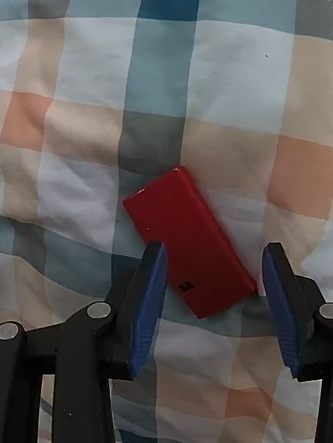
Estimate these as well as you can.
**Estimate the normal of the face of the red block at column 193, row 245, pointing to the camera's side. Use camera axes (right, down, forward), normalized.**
[-0.25, 0.28, -0.92]

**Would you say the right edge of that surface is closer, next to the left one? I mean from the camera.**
Yes

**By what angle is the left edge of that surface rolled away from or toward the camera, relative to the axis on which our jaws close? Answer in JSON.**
{"direction": "away", "degrees": 7}

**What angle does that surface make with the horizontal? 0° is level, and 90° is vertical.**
2 deg

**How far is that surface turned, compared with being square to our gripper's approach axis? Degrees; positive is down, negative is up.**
-7

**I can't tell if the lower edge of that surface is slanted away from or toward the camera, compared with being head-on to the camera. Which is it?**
Away

